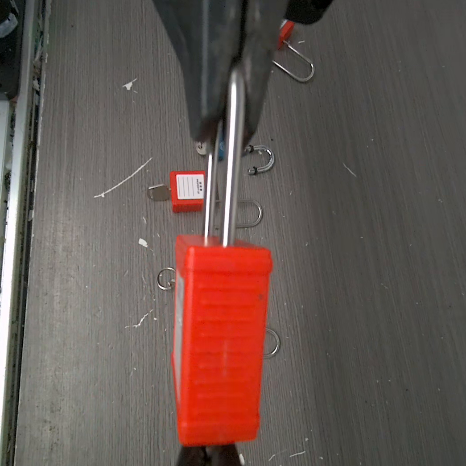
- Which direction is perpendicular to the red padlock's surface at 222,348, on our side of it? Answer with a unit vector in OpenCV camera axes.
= (0.19, 0.03, -0.98)
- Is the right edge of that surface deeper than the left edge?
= yes
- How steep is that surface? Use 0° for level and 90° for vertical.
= 21 degrees
